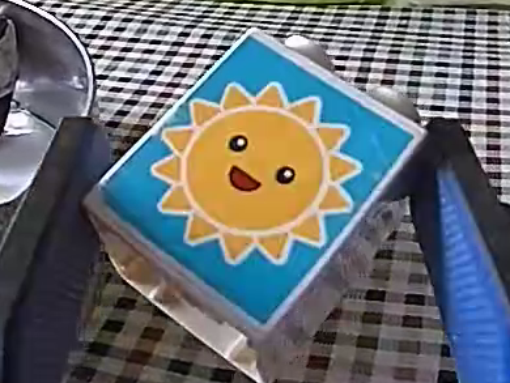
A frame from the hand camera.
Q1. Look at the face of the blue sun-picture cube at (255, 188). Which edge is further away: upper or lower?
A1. Upper.

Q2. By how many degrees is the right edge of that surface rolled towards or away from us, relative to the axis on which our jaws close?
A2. Towards by 3 deg.

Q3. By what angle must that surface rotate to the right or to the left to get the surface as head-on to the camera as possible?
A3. Turn it right by 3 deg.

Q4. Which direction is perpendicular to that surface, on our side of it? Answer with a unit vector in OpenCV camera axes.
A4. [-0.05, -0.41, -0.91]

